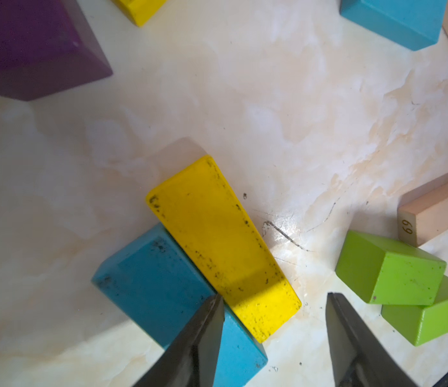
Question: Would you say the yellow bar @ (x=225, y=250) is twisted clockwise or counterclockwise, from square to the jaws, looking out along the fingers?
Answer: CCW

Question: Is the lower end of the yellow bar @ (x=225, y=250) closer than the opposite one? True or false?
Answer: False

